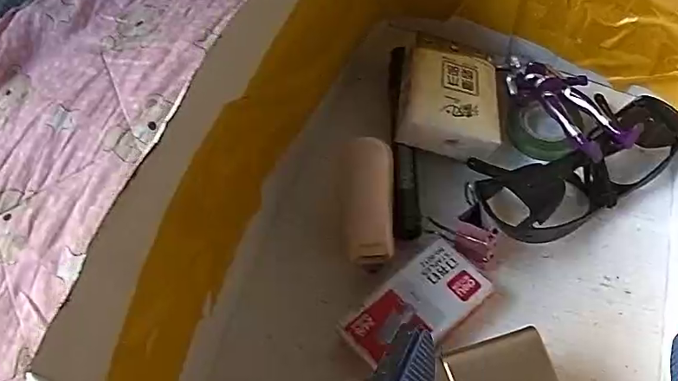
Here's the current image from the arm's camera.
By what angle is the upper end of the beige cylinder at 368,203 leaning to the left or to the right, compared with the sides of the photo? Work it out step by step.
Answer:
Ends: upper 370,137; lower 369,269
Result: 1° to the right
